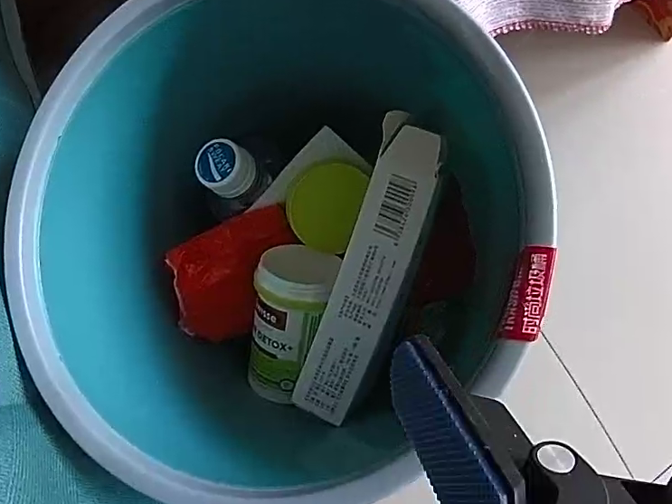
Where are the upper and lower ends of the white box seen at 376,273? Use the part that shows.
423,124 and 318,418
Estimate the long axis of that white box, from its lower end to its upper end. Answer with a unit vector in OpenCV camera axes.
(0.30, -0.92, -0.25)
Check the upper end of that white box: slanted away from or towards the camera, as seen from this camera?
Towards the camera.
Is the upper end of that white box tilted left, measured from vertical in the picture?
No.
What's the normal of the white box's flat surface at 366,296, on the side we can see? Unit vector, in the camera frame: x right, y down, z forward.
(-0.40, 0.12, -0.91)
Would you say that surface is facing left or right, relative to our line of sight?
Left.
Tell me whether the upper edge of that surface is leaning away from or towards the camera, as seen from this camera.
Towards the camera.
